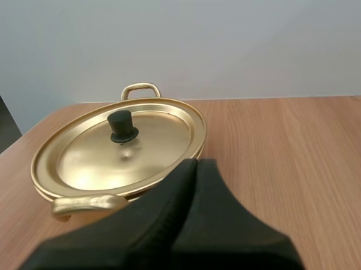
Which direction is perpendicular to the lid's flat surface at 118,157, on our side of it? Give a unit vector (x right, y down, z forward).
x=-0.13, y=-0.82, z=-0.56
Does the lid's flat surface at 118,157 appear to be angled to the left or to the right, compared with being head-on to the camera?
Left
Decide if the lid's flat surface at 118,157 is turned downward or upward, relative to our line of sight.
Up
